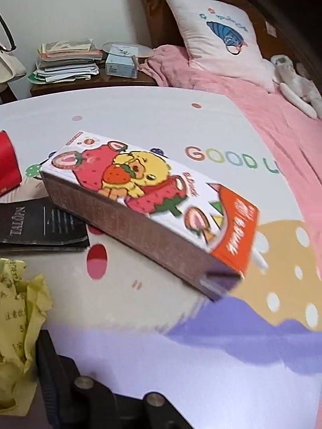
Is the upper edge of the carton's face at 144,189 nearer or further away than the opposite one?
further away

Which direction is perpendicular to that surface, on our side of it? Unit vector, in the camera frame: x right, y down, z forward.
[0.15, -0.61, -0.78]

